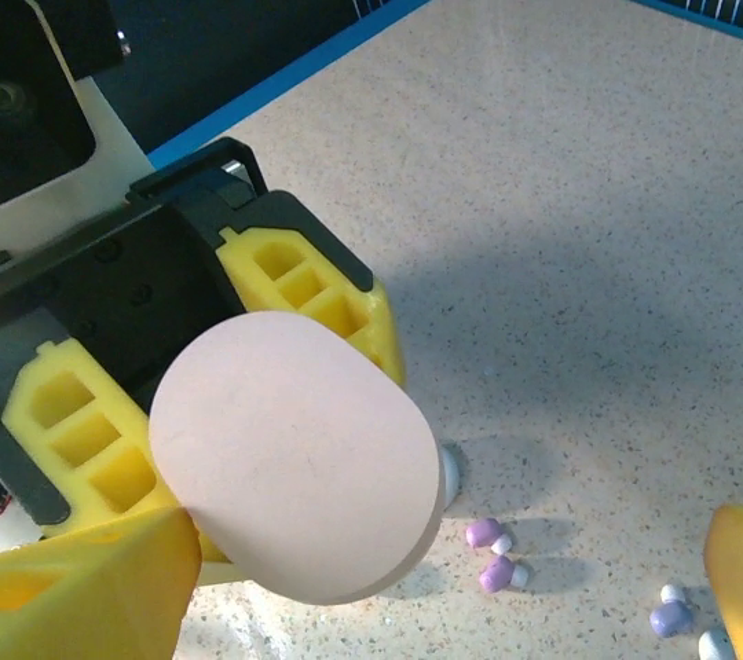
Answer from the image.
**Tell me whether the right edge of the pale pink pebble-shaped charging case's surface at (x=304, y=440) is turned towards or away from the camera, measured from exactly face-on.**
towards the camera

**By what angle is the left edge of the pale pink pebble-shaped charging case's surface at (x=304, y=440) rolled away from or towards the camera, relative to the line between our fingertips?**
3 degrees away from the camera

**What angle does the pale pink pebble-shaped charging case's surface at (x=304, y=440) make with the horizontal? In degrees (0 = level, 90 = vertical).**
10 degrees

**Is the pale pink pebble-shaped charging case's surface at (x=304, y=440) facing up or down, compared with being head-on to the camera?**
up

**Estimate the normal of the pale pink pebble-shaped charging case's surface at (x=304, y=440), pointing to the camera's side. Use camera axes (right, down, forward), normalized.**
(-0.18, -0.44, -0.88)

